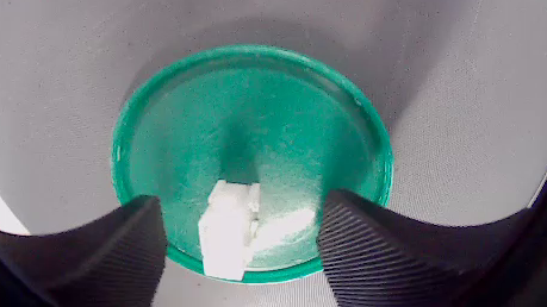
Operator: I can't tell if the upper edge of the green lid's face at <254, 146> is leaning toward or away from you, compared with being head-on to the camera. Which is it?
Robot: toward
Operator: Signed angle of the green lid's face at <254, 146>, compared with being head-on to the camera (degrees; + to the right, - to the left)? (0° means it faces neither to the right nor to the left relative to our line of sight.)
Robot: -5
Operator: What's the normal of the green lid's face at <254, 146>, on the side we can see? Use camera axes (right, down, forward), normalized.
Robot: [-0.03, 0.34, -0.94]
